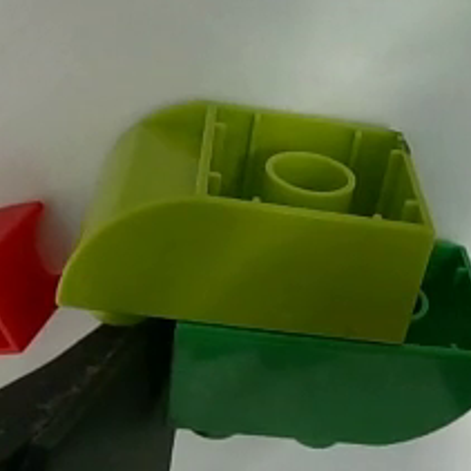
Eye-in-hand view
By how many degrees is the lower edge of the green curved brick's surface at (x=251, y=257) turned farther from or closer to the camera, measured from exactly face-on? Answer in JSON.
{"direction": "farther", "degrees": 31}
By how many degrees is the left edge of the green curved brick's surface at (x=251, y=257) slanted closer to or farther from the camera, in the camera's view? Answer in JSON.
{"direction": "farther", "degrees": 4}
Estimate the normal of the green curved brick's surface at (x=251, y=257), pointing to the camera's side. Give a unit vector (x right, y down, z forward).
[-0.07, 0.49, -0.87]
